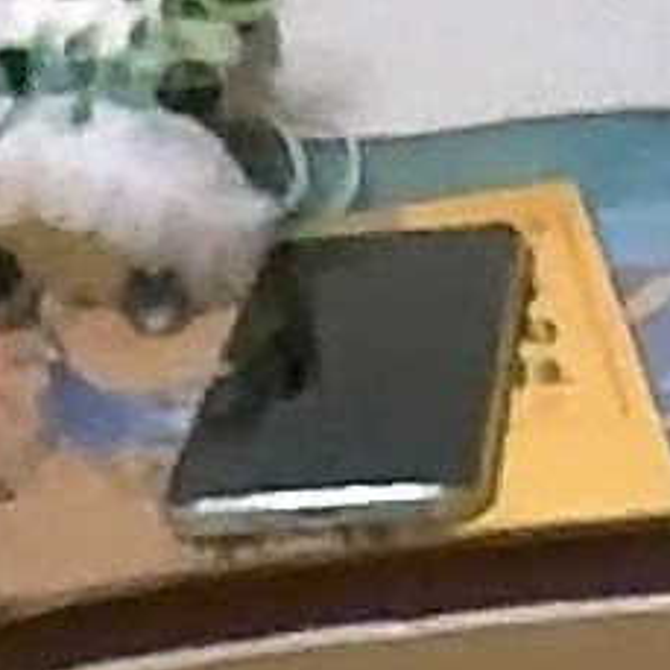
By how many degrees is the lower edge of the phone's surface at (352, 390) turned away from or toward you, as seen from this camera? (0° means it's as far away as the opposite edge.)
toward by 65 degrees
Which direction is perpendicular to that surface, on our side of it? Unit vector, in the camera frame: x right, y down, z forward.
x=-0.07, y=-0.91, z=-0.40
